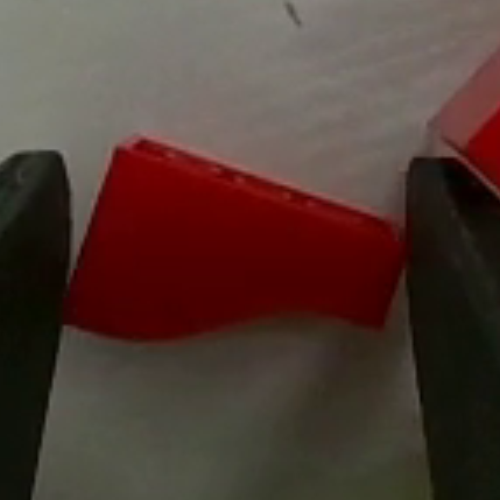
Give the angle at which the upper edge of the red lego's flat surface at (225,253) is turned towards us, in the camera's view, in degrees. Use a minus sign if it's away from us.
7
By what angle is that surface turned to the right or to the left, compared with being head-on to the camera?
4° to the left
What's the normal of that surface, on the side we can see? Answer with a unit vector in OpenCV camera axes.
(-0.05, 0.12, -0.99)
